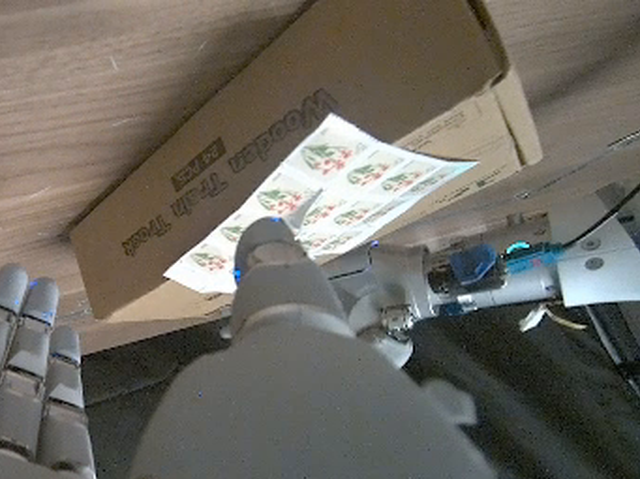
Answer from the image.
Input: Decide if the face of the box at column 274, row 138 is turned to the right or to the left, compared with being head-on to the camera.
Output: left
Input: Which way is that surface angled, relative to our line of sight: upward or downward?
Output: up
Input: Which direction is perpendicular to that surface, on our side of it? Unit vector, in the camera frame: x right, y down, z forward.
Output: x=-0.29, y=-0.11, z=-0.95
